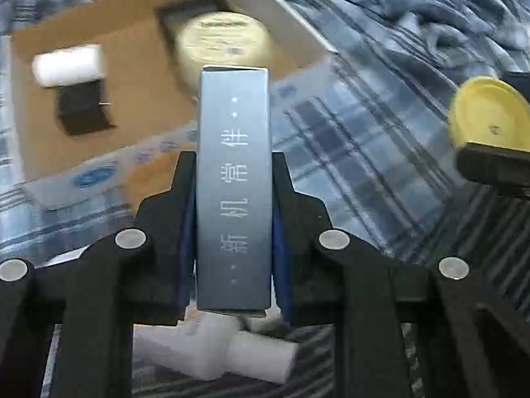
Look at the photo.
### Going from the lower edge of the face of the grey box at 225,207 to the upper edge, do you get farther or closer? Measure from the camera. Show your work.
Normal (right, down, forward): (0.10, -0.19, -0.98)
Result: Farther

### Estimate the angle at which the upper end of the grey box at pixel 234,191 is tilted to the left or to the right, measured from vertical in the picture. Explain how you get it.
Ends: upper 239,65; lower 229,316
Result: 2 degrees right

